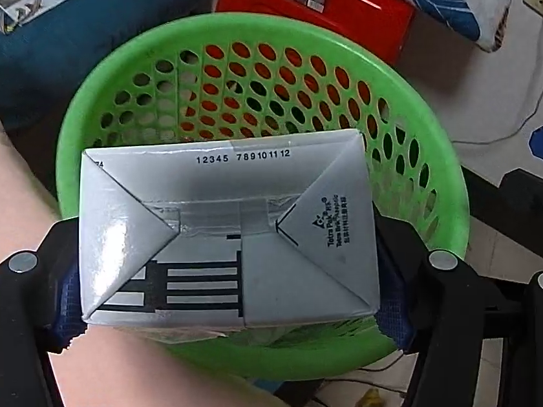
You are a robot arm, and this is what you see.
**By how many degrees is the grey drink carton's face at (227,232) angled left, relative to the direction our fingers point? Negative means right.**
6

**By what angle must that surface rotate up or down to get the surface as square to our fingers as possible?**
Turn it 36° down

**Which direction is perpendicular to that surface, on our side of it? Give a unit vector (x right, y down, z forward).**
(0.03, -0.05, -1.00)

